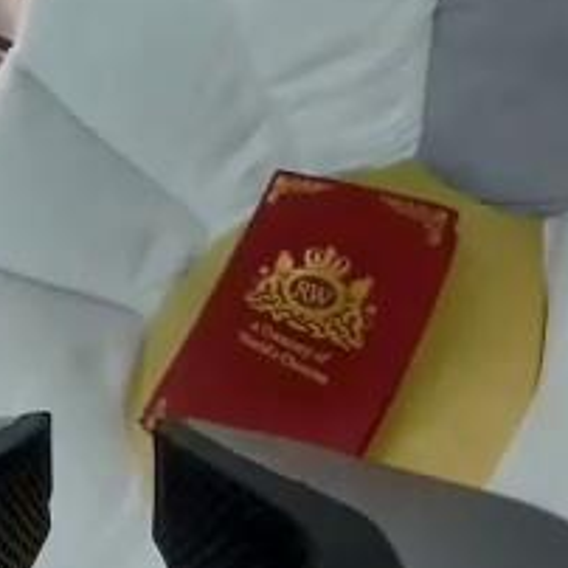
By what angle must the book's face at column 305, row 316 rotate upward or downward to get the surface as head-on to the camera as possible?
Turn it 15 degrees down.
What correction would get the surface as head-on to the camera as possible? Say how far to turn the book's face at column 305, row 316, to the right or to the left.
Turn it 16 degrees right.
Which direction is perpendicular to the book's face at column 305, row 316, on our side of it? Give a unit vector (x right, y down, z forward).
x=-0.32, y=-0.31, z=-0.90
